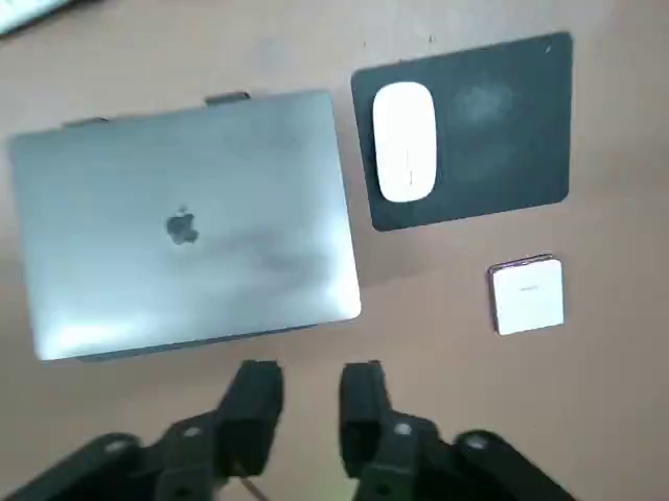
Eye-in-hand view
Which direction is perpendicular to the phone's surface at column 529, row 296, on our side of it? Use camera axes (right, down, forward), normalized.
[-0.05, 0.35, -0.94]

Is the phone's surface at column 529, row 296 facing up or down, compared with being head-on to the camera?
Down.

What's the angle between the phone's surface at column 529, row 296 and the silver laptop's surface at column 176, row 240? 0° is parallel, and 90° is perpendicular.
19°.

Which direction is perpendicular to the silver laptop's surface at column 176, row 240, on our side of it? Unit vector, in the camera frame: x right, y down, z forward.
[-0.04, 0.02, -1.00]

